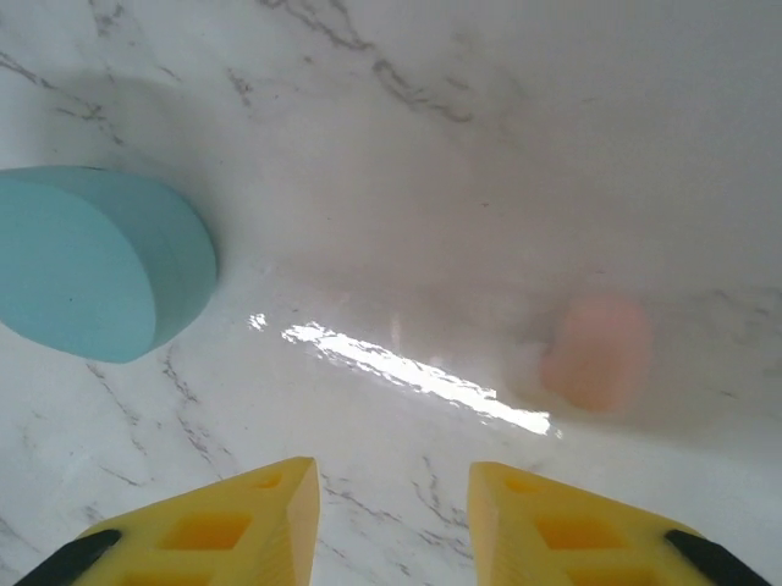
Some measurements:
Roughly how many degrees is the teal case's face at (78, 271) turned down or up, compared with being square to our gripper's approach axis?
Up by 1 degree.
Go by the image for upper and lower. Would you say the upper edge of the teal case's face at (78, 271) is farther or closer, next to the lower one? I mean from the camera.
Closer.
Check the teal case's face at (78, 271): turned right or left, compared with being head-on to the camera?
Left.
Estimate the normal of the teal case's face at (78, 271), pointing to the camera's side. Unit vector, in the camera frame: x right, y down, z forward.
(-0.32, 0.39, -0.86)
